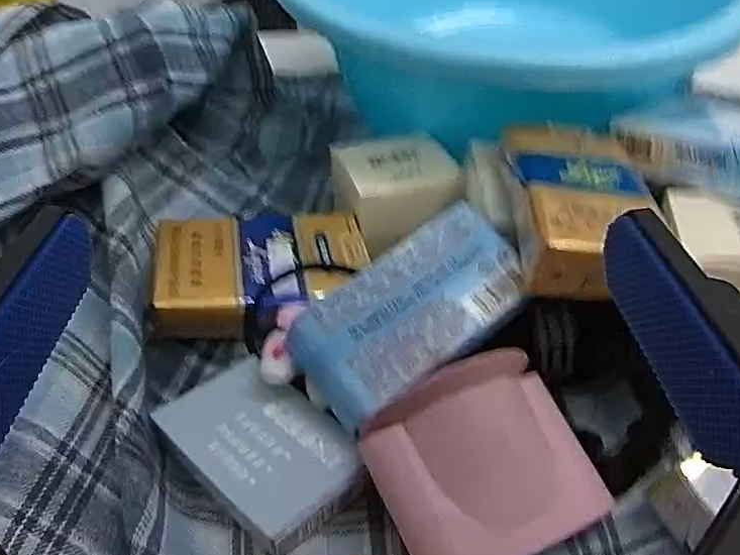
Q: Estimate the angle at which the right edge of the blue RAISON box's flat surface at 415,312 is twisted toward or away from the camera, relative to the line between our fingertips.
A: Toward by 1 deg
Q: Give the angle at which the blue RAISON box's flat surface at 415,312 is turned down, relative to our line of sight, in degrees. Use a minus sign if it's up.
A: -22
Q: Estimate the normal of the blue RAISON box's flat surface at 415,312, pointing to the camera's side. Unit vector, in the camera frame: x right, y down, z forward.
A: x=0.03, y=-0.43, z=-0.90
